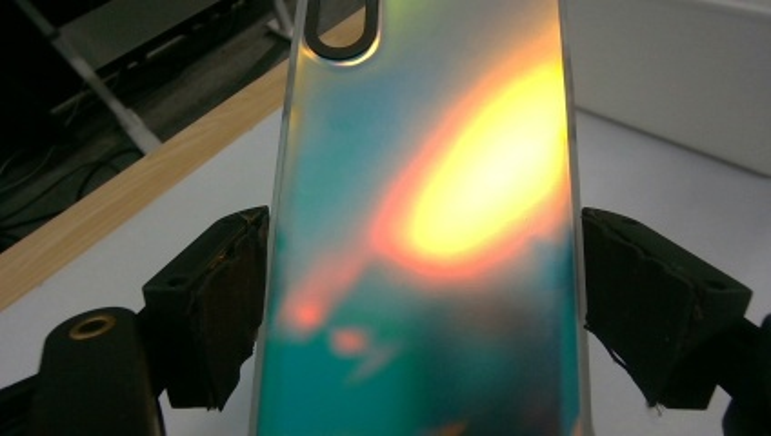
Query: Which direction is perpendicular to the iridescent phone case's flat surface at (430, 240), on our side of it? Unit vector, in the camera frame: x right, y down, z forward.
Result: (-0.06, -0.17, -0.98)
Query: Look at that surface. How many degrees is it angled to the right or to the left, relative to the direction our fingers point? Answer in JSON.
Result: {"direction": "left", "degrees": 4}
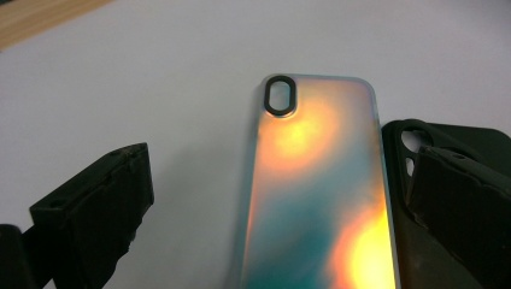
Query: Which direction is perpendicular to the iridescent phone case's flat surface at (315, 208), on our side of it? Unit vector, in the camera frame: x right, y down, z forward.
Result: (-0.06, -0.48, -0.88)
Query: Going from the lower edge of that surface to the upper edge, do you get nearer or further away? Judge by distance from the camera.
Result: further away
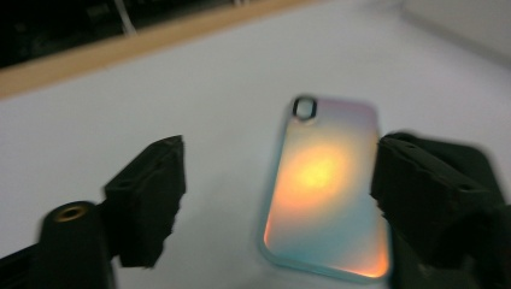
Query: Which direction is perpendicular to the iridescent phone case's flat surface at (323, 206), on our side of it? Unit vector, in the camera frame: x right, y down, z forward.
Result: (-0.04, -0.63, -0.77)
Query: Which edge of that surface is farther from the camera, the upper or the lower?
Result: upper
